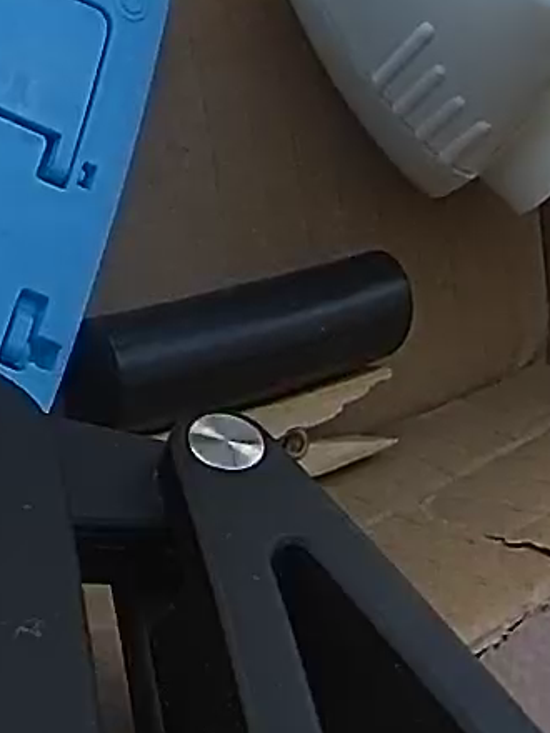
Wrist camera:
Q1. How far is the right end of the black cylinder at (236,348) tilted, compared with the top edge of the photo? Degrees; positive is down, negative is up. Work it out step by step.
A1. Ends: right (412,299); left (56,384)
Result: -13

